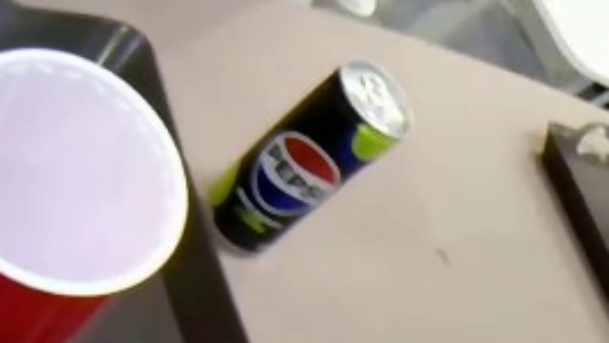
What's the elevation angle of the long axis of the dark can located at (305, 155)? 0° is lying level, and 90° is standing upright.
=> 87°
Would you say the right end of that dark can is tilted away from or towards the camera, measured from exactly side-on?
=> towards the camera
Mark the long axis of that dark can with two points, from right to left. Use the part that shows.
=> (395, 84) and (220, 232)
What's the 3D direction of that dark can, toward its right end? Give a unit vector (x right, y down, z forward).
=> (0.67, -0.55, -0.49)
